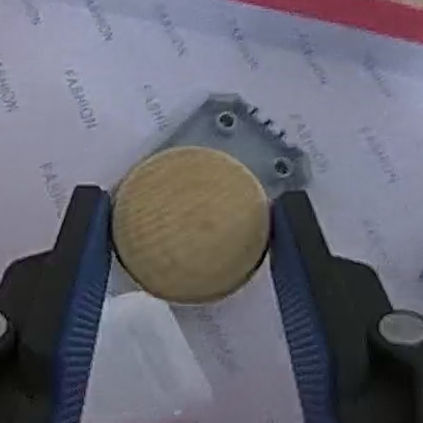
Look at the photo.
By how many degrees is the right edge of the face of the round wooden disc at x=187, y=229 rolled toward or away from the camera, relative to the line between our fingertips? 2° toward the camera
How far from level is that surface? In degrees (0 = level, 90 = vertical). 13°
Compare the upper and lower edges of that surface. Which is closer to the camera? the lower edge
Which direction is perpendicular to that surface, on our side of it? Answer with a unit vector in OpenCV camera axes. x=0.02, y=-0.22, z=-0.97
